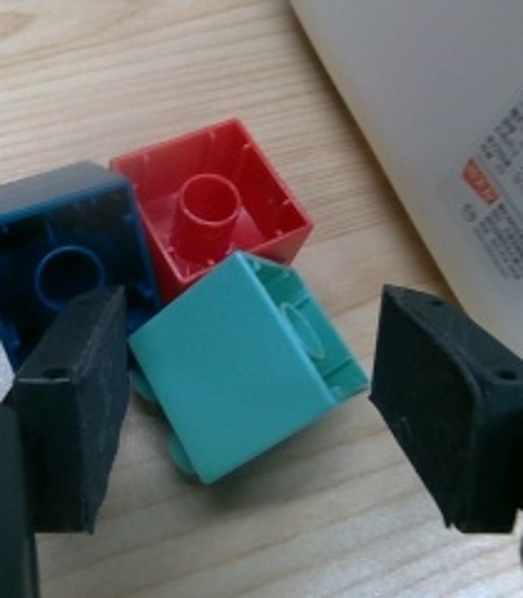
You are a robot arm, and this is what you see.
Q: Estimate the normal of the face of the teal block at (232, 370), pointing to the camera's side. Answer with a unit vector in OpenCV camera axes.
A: (-0.40, 0.00, -0.92)
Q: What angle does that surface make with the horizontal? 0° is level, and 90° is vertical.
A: 46°
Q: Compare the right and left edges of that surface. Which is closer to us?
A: right
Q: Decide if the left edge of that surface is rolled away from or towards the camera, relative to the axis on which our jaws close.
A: away
